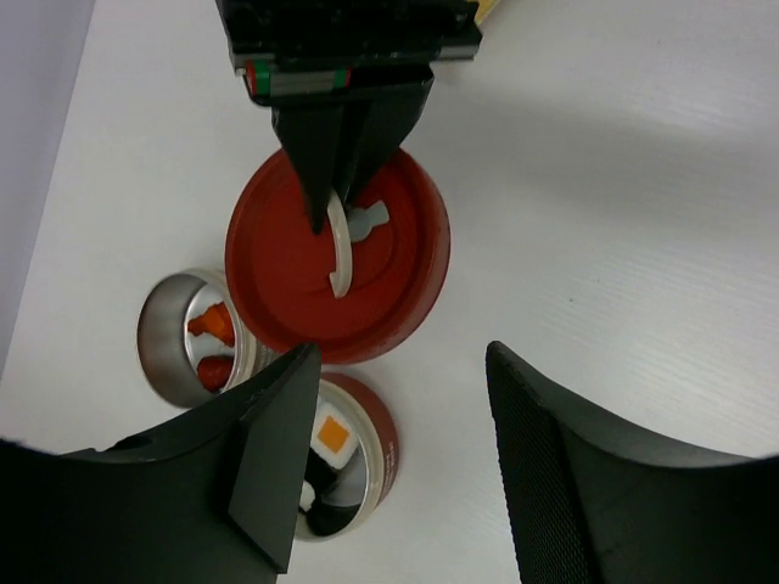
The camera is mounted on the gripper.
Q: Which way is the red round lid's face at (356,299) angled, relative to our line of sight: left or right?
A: Left.
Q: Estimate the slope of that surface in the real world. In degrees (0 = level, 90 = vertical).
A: 9 degrees.
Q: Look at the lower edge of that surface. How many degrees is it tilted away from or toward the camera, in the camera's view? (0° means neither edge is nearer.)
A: 5 degrees toward.
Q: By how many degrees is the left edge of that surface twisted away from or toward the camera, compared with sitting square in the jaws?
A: 15 degrees away.
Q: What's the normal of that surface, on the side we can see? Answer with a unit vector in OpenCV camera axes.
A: x=-0.30, y=-0.09, z=-0.95
